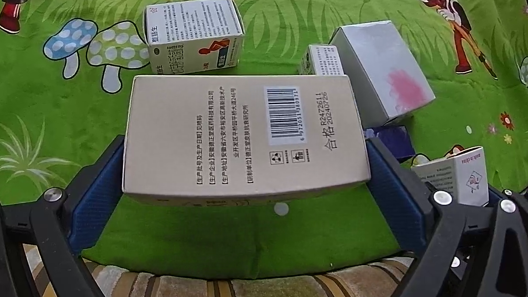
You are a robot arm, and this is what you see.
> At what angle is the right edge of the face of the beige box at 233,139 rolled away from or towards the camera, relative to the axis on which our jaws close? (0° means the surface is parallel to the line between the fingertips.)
5 deg away.
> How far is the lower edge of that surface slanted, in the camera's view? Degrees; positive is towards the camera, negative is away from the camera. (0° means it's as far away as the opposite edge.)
18
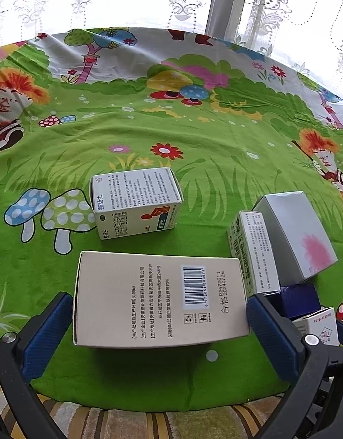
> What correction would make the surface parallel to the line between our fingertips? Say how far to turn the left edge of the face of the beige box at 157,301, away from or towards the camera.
Turn it 8 deg away from the camera.
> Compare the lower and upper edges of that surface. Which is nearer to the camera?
Lower.
